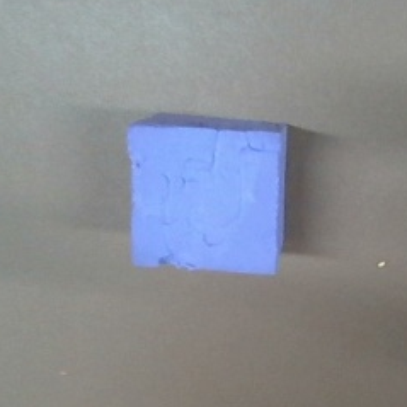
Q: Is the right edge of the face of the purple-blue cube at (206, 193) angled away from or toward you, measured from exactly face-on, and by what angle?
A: toward by 9 deg
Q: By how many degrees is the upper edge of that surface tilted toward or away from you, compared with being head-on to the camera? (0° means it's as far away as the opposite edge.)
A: toward by 10 deg
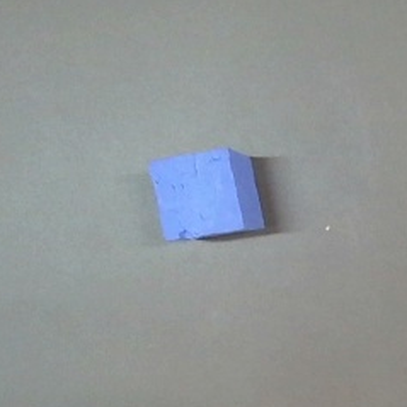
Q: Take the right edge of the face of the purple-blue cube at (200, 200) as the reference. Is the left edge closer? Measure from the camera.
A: no
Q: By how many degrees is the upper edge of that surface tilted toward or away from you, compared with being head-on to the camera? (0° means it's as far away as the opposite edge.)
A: away by 1 deg
